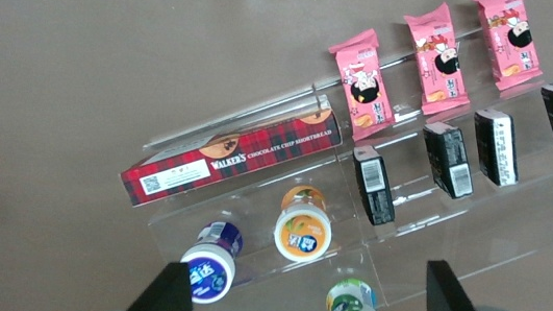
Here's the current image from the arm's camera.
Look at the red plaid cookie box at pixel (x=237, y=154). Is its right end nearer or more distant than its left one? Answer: nearer
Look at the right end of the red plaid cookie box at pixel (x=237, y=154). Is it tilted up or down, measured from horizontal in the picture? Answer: up
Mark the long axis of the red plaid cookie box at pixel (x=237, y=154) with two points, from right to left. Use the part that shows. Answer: (x=338, y=125) and (x=123, y=186)
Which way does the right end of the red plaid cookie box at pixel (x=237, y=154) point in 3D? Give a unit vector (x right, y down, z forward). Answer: (0.95, -0.26, -0.17)
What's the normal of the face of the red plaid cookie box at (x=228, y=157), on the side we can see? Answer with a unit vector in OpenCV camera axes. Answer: (-0.09, 0.23, -0.97)
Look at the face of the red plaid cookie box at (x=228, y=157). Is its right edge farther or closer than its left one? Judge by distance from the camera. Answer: closer
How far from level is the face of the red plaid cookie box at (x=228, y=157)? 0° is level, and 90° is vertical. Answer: 1°
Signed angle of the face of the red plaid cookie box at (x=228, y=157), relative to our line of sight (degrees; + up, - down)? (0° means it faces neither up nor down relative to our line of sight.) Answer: -14
